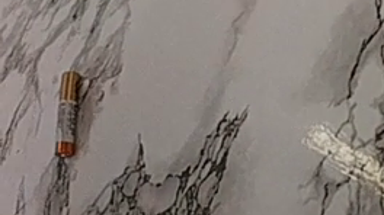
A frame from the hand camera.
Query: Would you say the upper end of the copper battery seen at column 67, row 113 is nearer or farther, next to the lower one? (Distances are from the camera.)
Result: Farther.
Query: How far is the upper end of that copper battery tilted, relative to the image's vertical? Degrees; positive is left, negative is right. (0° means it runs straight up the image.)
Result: -4
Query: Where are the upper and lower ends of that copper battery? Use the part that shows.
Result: column 71, row 71 and column 65, row 156
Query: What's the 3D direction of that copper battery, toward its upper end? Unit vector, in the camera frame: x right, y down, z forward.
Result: (-0.01, -0.95, 0.32)
